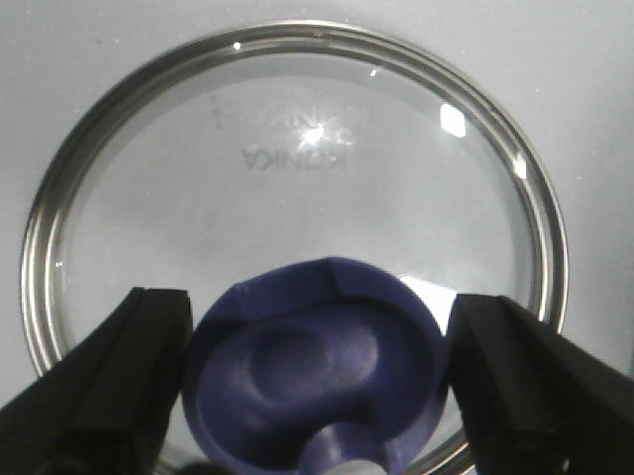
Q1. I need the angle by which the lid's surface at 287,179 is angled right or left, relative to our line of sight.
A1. 0°.

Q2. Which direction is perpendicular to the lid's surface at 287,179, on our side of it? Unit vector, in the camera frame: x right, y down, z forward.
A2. (0.07, 0.25, -0.97)

